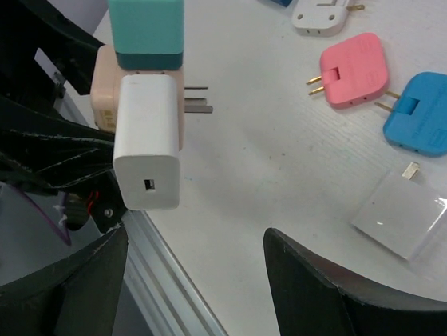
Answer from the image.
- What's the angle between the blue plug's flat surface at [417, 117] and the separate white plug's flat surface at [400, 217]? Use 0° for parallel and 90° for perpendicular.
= 1°
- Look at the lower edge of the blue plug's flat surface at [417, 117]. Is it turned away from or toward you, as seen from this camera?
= toward
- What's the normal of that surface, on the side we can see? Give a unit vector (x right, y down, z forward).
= [-0.52, -0.22, -0.82]
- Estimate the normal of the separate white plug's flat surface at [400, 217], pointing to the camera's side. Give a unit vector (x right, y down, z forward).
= [-0.51, -0.22, -0.83]
